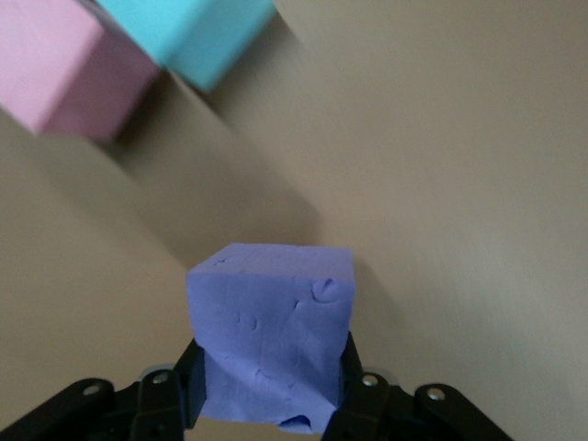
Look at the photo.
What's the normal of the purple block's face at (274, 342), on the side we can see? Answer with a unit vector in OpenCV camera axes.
x=-0.15, y=0.16, z=-0.98
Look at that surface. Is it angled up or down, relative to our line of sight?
Down
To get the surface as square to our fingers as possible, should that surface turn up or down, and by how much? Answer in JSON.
{"turn": "up", "degrees": 5}
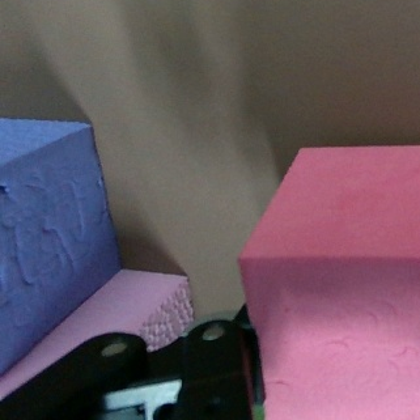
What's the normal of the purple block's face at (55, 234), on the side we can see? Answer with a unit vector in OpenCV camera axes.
x=0.88, y=0.10, z=-0.47
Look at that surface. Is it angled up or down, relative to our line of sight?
Down
